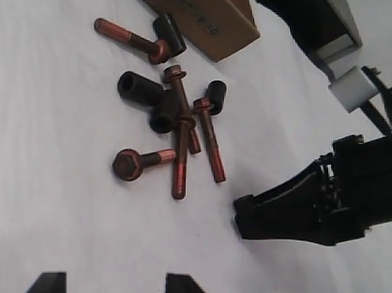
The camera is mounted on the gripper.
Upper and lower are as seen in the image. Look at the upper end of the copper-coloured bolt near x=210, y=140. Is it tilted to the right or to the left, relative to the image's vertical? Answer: left
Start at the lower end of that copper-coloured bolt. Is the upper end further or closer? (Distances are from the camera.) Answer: further
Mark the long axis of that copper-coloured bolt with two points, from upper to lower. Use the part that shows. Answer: x=199, y=98 and x=221, y=182
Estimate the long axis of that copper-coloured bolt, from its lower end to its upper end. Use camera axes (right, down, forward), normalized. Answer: [-0.24, -0.95, 0.21]
